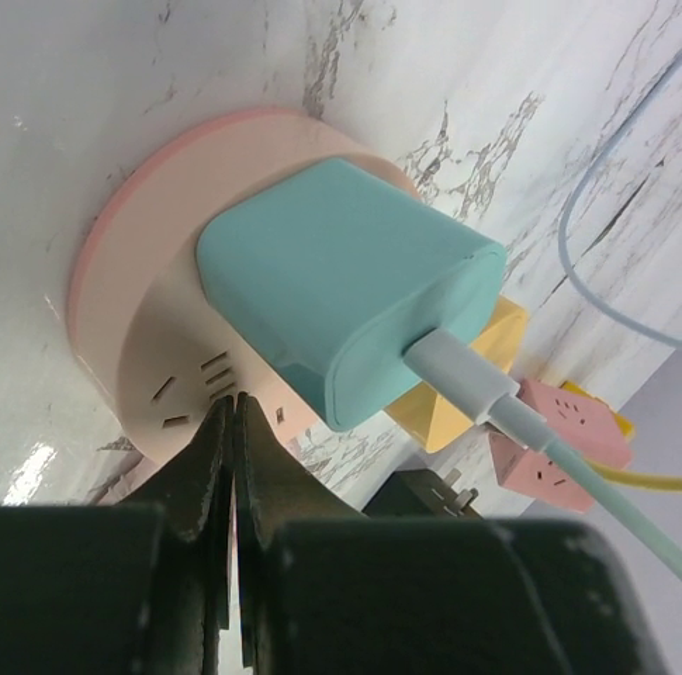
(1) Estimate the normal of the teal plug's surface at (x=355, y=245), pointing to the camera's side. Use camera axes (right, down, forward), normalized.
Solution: (-0.05, -0.65, -0.76)
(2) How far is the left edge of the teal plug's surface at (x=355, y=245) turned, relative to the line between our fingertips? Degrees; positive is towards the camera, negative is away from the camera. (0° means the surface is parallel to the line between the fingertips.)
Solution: -10
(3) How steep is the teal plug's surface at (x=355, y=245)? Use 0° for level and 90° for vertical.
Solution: 89°
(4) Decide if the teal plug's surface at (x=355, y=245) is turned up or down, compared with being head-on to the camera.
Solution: Up
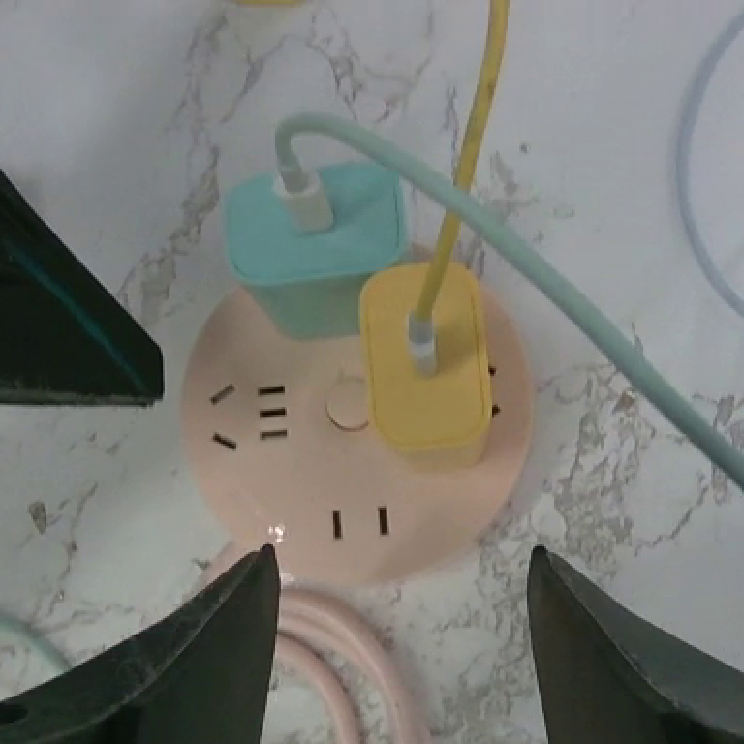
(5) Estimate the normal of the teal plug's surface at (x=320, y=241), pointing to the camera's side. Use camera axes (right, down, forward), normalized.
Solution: (-0.13, -0.24, -0.96)
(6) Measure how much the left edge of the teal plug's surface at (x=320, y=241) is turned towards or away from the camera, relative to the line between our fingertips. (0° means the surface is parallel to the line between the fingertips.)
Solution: Away by 5°
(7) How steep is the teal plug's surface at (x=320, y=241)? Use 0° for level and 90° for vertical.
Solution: 1°
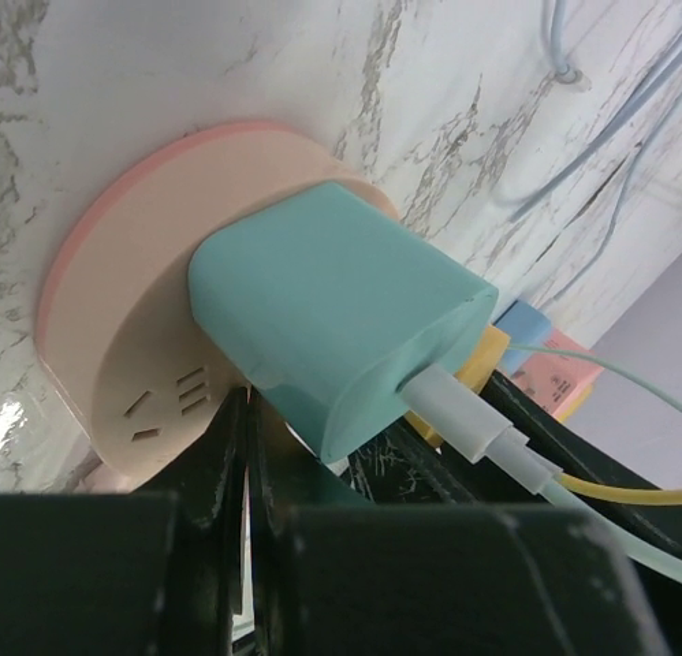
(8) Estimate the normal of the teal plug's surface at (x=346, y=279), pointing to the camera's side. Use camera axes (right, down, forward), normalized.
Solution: (0.09, -0.61, -0.79)
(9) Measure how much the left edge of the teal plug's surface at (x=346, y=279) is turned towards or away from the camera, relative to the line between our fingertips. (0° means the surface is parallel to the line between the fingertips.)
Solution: Away by 2°
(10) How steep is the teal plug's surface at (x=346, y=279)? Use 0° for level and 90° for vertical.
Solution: 88°
